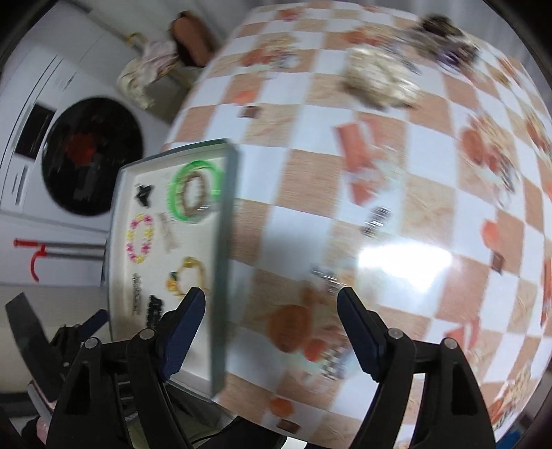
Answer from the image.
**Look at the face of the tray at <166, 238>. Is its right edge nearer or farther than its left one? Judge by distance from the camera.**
Nearer.

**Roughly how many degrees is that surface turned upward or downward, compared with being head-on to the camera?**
7 degrees up.

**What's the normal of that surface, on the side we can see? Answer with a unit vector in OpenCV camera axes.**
[-0.29, -0.15, -0.94]

